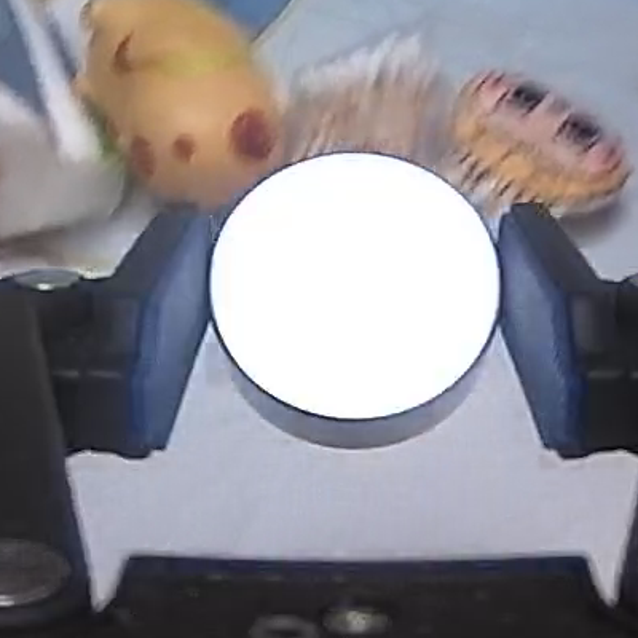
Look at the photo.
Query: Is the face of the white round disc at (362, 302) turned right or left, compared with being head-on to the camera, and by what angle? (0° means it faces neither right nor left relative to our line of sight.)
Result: 1 degree left.
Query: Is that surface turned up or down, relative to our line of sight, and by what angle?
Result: 26 degrees up.
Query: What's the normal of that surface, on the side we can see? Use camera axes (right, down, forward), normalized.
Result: x=-0.05, y=-0.42, z=-0.90
